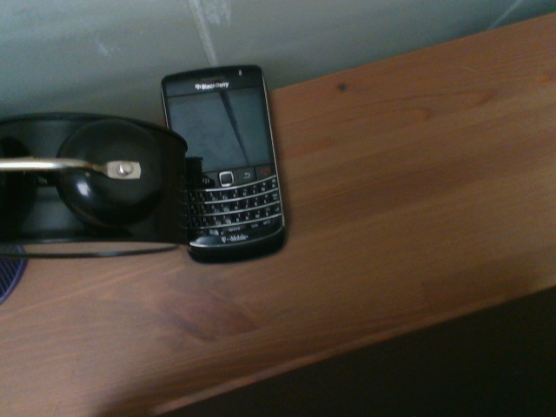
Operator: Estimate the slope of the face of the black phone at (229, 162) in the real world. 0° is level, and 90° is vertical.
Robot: 3°
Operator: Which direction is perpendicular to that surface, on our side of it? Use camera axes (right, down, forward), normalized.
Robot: [0.08, 0.01, -1.00]
